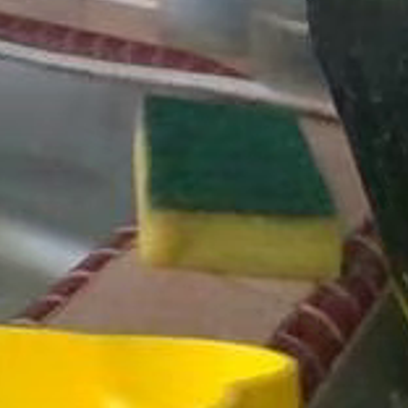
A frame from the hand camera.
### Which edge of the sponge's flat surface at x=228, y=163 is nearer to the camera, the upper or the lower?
lower

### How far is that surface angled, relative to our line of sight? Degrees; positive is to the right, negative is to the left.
6

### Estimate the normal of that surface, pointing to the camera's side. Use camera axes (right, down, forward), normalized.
x=0.04, y=-0.87, z=-0.49

